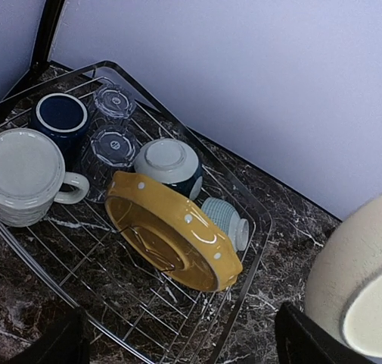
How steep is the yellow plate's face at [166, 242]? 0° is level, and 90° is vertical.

80 degrees

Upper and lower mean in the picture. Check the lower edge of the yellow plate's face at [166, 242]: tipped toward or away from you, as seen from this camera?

away from me

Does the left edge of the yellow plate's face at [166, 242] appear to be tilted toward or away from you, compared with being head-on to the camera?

away from me

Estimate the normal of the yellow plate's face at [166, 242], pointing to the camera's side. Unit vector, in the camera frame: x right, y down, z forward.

x=-0.53, y=0.62, z=-0.59

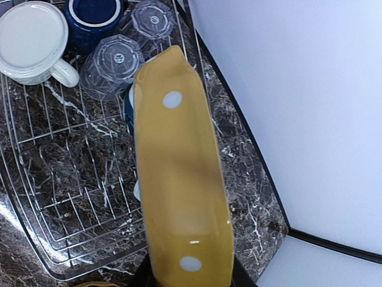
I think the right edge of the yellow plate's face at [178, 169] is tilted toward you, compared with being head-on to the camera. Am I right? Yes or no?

yes

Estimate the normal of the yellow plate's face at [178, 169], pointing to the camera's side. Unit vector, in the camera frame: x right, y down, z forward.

x=-0.23, y=-0.27, z=-0.93

